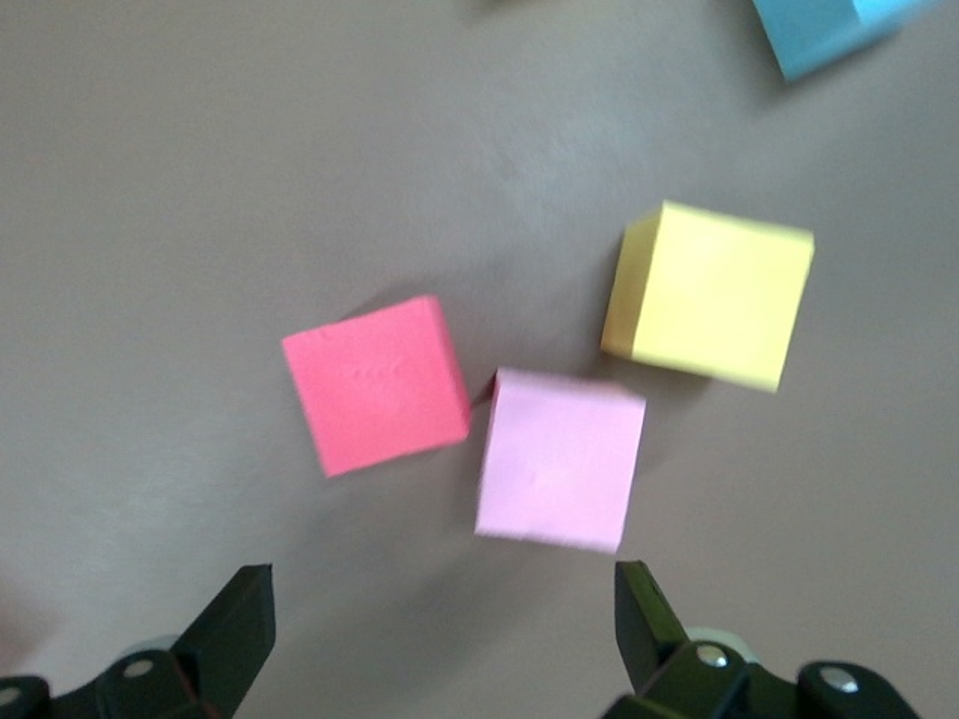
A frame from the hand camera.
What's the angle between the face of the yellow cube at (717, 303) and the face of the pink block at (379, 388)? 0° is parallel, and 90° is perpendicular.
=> 1 degree
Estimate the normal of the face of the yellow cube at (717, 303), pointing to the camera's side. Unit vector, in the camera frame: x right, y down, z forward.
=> (-0.01, 0.09, -1.00)
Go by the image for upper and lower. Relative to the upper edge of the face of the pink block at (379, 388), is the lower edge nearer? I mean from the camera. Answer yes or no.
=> no
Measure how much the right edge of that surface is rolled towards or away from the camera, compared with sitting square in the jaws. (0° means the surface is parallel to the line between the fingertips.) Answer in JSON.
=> {"direction": "towards", "degrees": 1}
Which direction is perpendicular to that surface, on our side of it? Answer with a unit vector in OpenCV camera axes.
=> (-0.01, 0.10, -0.99)
